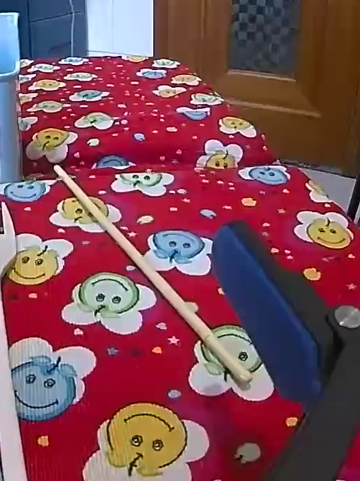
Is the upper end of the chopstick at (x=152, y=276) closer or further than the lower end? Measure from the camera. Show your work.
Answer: Ends: upper (x=54, y=165); lower (x=251, y=383)
Axis, lower to upper (right, down, forward): (-0.58, -0.54, 0.61)
Result: further
